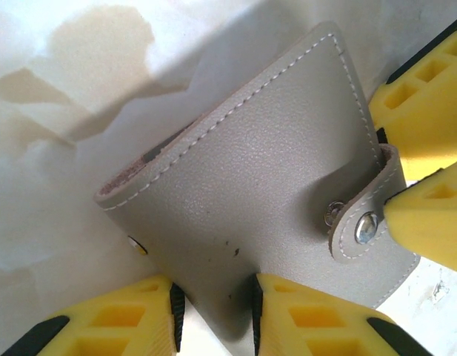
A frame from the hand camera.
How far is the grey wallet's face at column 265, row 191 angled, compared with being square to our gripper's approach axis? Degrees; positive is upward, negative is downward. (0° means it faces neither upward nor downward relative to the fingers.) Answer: 12
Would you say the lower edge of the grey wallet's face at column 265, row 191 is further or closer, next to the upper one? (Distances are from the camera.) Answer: further
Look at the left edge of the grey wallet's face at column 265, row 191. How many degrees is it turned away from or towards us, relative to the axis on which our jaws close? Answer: 23° towards
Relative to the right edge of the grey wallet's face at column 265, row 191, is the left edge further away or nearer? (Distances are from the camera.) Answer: nearer
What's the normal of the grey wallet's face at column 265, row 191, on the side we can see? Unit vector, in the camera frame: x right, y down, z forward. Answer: x=0.42, y=0.21, z=-0.88
